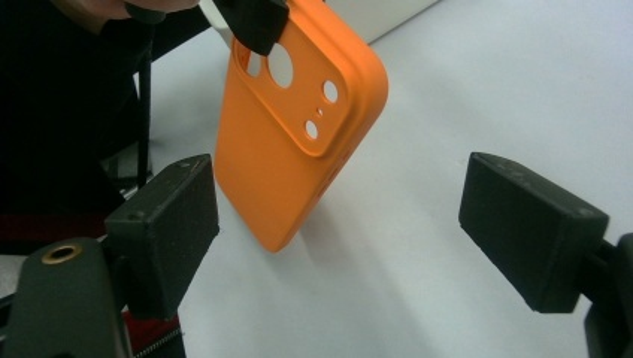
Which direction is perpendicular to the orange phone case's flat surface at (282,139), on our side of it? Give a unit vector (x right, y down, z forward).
(-0.69, 0.41, -0.59)
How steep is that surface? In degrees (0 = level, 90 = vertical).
62°
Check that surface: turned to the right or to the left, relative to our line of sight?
left
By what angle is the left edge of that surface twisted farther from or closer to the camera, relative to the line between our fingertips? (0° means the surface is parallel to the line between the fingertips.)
44° farther
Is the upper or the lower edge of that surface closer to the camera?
upper
